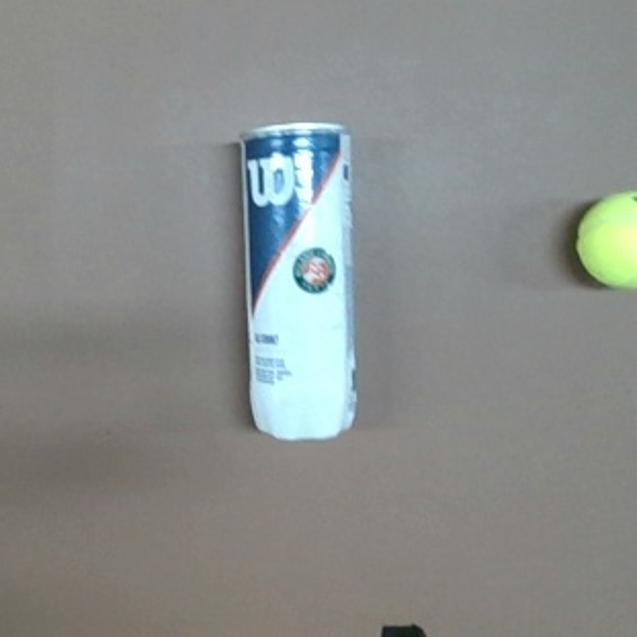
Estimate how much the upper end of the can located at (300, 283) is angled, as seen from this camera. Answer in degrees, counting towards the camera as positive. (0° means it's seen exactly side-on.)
5
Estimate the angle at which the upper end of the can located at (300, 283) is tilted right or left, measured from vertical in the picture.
right by 1 degree
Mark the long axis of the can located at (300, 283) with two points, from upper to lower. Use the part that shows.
(302, 123) and (296, 439)
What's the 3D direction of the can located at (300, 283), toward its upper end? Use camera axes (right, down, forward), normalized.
[0.02, -0.99, -0.13]
